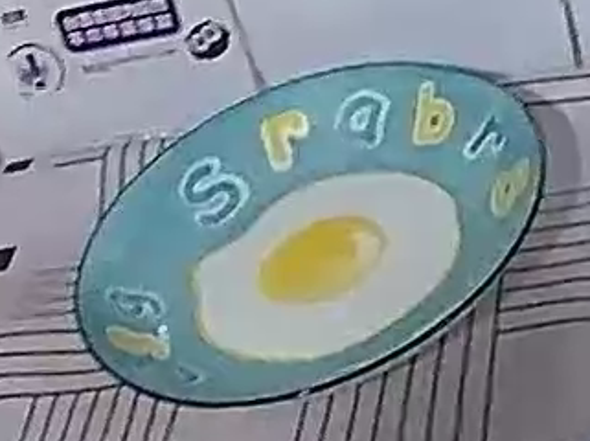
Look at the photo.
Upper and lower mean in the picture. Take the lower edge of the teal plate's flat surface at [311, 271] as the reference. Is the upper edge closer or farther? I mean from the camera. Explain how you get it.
Normal (right, down, forward): x=-0.33, y=-0.72, z=-0.61
Result: farther
